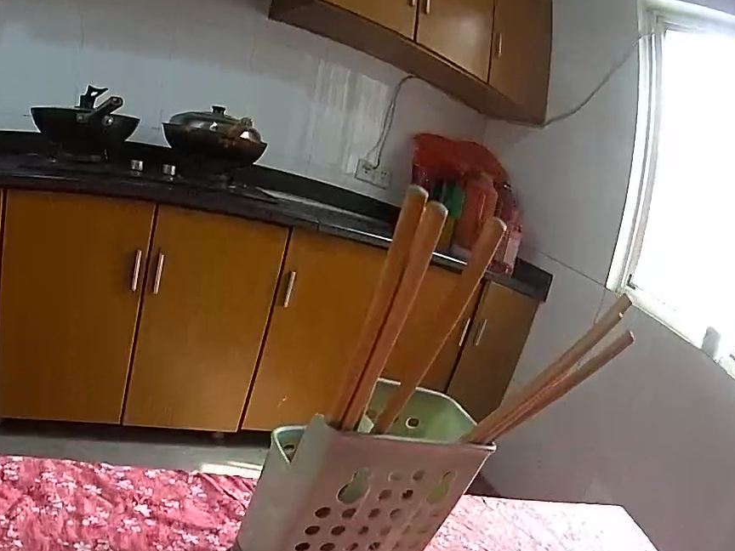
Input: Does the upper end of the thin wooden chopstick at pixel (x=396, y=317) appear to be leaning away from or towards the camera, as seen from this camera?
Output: towards
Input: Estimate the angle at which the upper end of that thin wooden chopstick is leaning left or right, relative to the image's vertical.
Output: 23 deg right
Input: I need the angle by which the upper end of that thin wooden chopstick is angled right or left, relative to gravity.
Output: 3 deg right
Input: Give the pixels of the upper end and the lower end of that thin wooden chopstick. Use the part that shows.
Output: (x=439, y=203) and (x=344, y=430)
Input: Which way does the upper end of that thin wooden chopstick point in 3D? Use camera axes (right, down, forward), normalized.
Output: (0.27, -0.75, -0.60)
